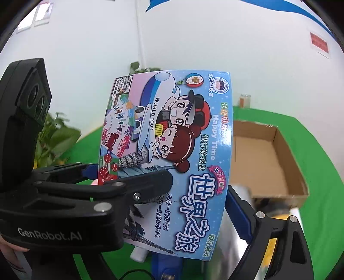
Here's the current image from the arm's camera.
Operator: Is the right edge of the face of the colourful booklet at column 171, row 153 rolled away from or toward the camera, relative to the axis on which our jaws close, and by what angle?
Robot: toward the camera by 14 degrees
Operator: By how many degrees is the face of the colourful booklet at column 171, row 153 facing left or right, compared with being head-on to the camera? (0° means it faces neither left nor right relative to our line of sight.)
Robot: left by 14 degrees
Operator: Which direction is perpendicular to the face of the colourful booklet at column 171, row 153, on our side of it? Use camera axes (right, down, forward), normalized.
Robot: [-0.24, -0.16, -0.96]
